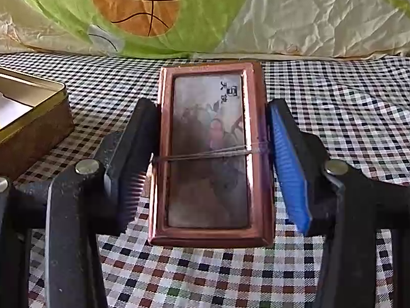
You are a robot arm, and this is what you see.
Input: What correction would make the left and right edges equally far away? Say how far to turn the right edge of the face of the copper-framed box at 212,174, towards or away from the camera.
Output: turn it away from the camera by 8 deg
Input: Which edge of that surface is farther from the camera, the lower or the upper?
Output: upper
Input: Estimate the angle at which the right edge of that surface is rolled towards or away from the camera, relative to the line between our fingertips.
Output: towards by 9 deg
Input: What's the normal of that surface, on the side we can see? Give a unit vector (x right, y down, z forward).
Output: [-0.16, -0.21, -0.97]
